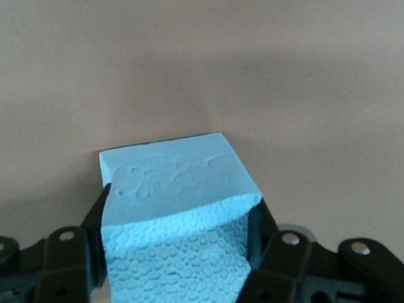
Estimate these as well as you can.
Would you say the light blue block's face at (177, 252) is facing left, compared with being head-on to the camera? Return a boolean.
False
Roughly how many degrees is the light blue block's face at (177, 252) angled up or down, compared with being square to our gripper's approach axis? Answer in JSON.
{"direction": "down", "degrees": 6}
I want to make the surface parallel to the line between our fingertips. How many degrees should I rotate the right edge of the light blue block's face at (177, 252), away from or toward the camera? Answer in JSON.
{"turn": "toward", "degrees": 19}
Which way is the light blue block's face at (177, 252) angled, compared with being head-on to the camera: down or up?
Down.
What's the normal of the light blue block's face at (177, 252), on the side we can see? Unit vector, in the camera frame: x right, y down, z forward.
x=0.32, y=0.35, z=-0.88
